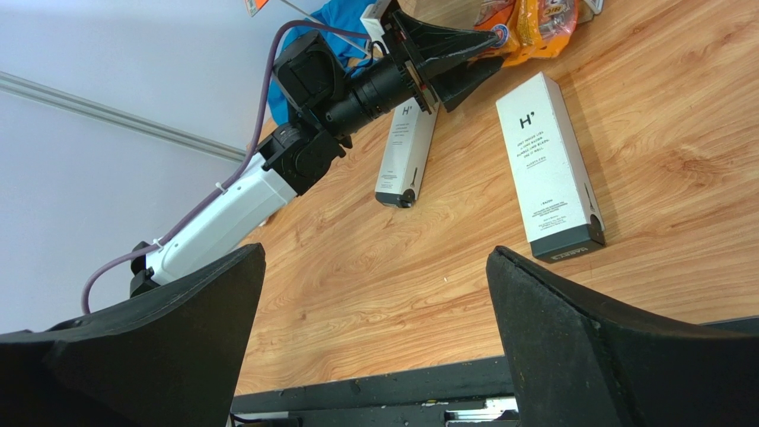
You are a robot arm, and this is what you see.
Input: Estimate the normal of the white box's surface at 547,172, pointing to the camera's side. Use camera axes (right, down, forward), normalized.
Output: (-0.78, -0.20, -0.59)
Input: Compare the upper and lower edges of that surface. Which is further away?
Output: the upper edge
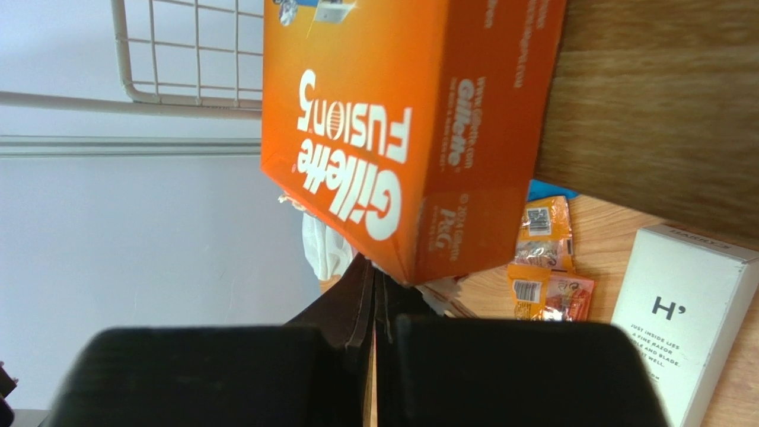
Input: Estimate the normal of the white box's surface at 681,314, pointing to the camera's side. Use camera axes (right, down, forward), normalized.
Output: (-0.85, 0.07, -0.53)
